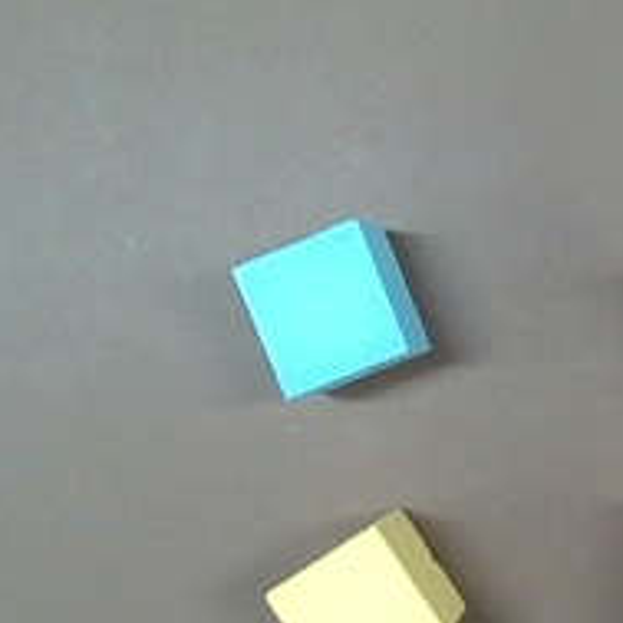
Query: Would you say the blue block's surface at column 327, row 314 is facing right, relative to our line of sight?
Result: no
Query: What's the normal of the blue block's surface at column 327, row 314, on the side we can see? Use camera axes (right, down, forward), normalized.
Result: x=-0.21, y=0.00, z=-0.98
